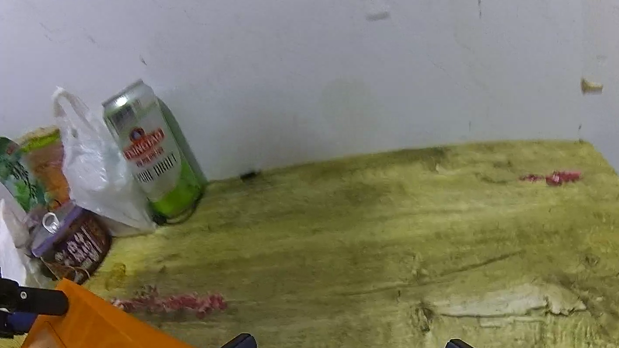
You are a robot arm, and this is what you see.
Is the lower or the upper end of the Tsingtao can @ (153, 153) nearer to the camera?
the upper end
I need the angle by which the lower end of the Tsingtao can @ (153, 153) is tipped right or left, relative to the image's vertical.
26° right
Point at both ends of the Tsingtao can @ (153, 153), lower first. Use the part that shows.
(186, 216) and (124, 88)
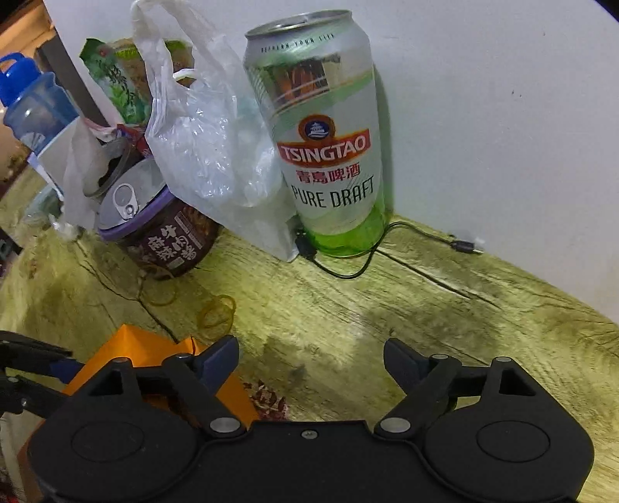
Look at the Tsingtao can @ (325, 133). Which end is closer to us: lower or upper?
the upper end
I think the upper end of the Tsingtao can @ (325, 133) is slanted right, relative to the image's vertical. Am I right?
no
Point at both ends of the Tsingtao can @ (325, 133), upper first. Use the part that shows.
(295, 15) and (350, 256)
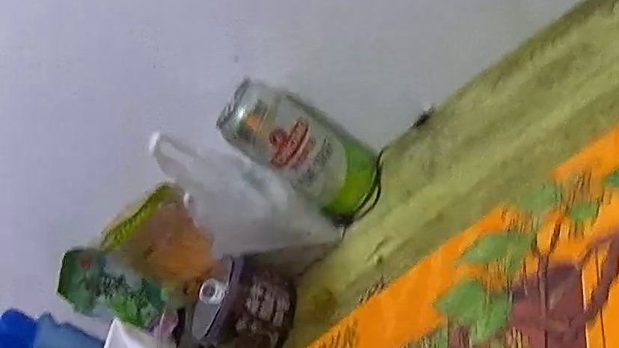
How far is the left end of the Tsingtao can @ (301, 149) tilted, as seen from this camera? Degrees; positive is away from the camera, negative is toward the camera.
-16
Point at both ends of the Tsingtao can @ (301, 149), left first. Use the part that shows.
(231, 96) and (373, 201)
